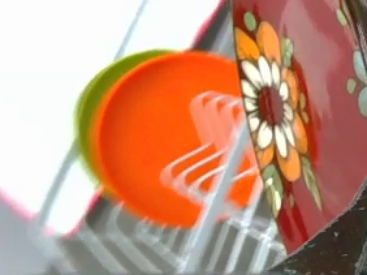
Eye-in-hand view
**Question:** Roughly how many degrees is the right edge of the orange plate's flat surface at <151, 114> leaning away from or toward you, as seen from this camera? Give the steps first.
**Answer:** Normal (right, down, forward): x=0.09, y=0.11, z=-0.99
Result: away by 2 degrees

